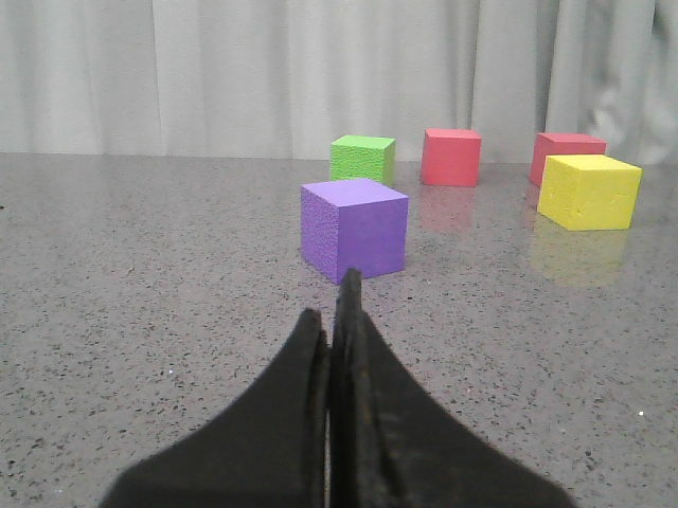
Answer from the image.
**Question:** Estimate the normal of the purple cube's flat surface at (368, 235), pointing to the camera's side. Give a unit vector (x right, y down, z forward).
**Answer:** x=0.48, y=0.36, z=-0.80

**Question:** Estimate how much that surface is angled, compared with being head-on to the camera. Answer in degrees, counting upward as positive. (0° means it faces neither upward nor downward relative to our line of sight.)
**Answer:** -23

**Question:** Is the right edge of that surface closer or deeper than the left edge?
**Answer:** Deeper.

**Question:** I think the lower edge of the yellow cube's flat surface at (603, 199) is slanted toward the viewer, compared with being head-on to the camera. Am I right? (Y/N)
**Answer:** N

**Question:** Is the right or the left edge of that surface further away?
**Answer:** The right edge.

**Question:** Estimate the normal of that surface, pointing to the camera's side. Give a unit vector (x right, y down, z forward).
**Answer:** x=0.14, y=0.41, z=-0.90

